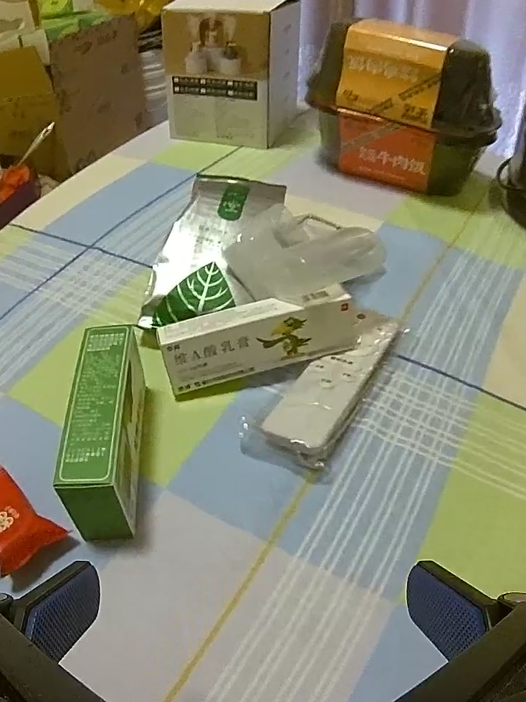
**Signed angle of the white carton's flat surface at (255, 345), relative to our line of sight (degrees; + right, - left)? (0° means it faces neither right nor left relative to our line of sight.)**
15

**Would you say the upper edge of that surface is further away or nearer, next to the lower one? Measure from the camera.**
Nearer.

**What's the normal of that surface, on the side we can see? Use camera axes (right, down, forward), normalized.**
x=0.25, y=0.45, z=-0.86

